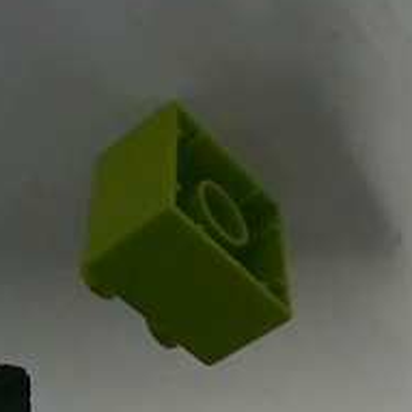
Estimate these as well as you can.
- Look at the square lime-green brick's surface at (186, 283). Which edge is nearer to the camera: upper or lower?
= upper
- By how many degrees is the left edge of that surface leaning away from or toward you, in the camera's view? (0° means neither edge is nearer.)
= away by 2°
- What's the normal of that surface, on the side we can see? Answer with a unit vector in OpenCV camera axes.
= x=-0.01, y=0.59, z=-0.81
